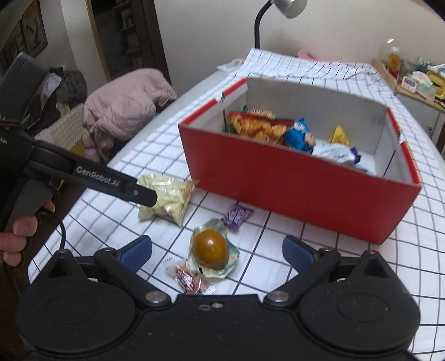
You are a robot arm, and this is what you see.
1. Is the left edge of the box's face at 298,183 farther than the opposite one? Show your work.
Normal (right, down, forward): [-0.46, 0.69, -0.55]
Result: Yes
